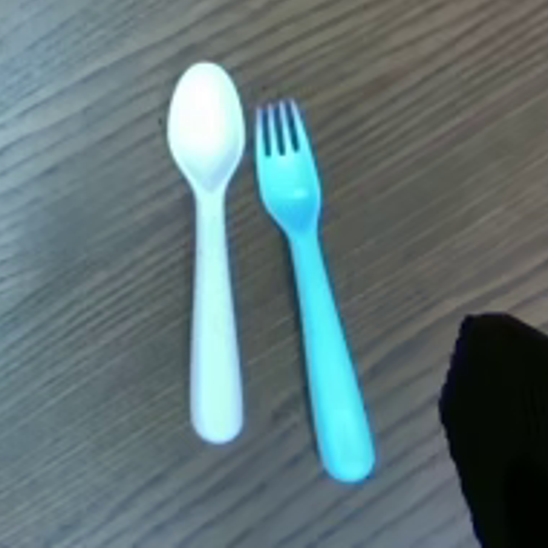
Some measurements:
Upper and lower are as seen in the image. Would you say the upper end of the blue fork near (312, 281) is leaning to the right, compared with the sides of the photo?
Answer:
no
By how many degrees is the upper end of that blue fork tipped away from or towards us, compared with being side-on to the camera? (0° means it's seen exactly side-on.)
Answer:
7° towards us
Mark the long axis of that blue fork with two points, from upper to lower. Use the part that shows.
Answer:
(274, 103) and (354, 480)
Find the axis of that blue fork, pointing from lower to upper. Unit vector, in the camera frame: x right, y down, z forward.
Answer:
x=-0.17, y=-0.98, z=-0.11
